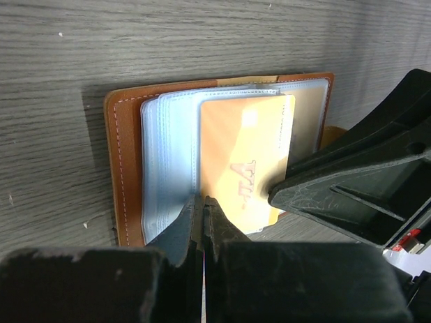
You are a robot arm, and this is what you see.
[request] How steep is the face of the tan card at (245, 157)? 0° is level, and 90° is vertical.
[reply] 13 degrees.
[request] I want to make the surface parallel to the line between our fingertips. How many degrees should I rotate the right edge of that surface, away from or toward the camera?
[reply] Turn it 24 degrees toward the camera.
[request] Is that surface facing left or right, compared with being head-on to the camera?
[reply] Right.
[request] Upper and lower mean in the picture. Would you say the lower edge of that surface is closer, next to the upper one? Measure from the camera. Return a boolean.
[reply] False
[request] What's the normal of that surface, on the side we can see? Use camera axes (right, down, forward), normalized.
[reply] (0.44, 0.37, -0.82)
